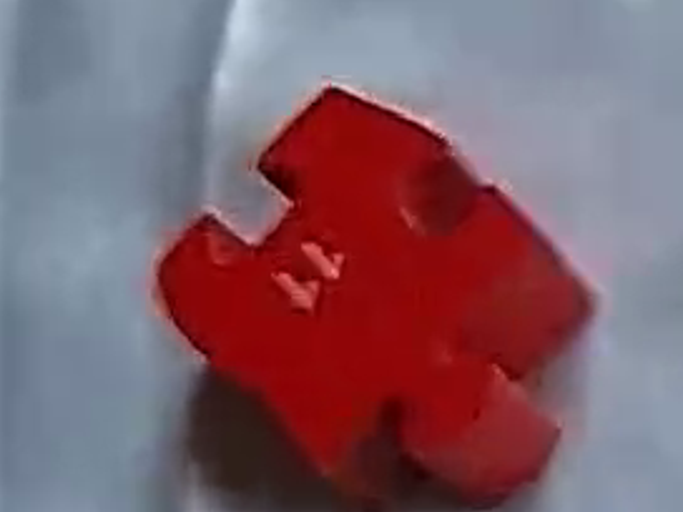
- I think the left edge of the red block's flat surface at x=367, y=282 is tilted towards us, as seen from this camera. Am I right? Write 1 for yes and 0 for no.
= 0
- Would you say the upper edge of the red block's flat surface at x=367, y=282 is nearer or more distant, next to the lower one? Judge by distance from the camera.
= more distant
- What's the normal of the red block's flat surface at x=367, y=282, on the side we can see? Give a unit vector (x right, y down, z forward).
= [-0.48, -0.47, -0.74]
